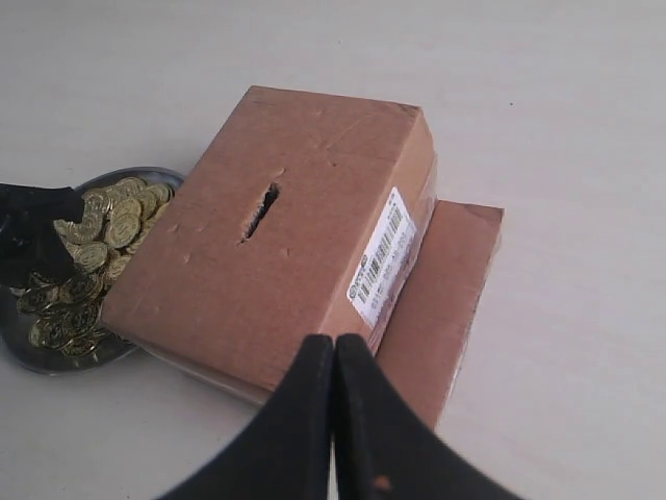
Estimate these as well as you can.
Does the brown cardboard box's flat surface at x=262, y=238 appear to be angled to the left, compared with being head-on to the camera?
yes
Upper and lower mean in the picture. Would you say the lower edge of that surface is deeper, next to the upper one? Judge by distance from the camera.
no
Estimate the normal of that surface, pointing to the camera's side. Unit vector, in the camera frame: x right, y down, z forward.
[-0.24, -0.51, -0.83]
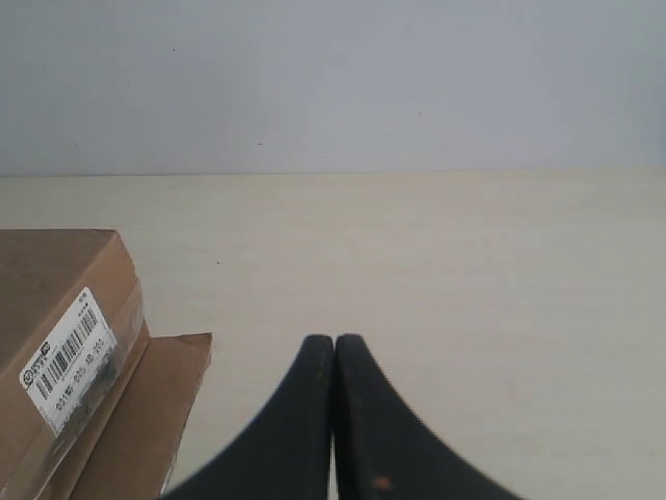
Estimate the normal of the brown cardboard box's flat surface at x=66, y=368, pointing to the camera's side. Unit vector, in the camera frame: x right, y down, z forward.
[0.98, -0.12, -0.13]
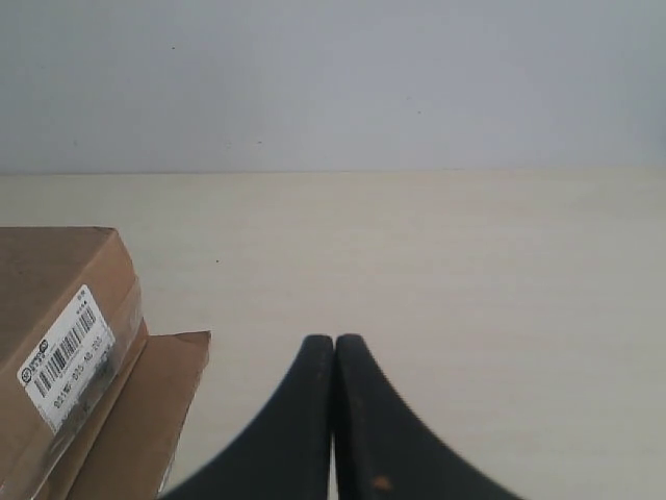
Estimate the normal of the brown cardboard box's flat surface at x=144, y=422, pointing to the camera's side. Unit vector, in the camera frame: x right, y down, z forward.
[-0.02, -0.84, -0.55]
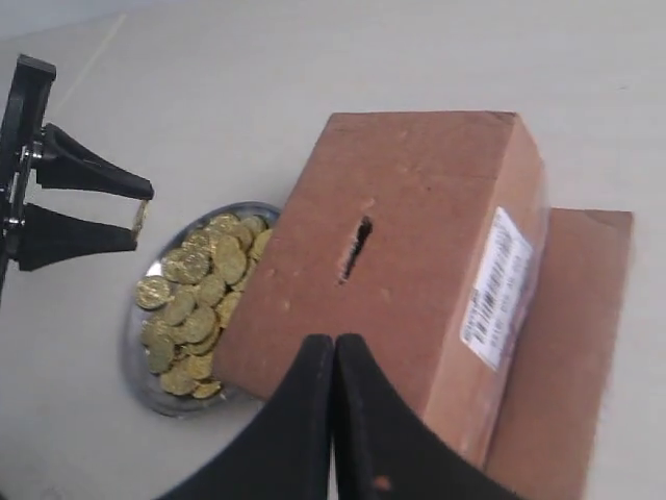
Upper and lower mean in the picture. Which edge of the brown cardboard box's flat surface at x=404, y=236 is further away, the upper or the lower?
upper
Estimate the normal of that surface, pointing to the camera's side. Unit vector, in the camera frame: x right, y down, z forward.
[-0.45, -0.47, -0.76]
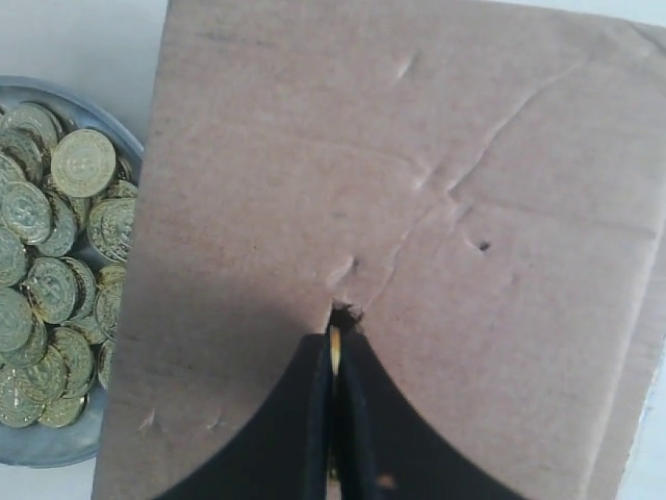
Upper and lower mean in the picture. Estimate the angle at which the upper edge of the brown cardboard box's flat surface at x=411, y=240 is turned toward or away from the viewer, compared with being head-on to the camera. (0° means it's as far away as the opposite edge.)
toward by 6°
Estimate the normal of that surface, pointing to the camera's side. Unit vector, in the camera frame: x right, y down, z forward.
[-0.21, 0.13, -0.97]
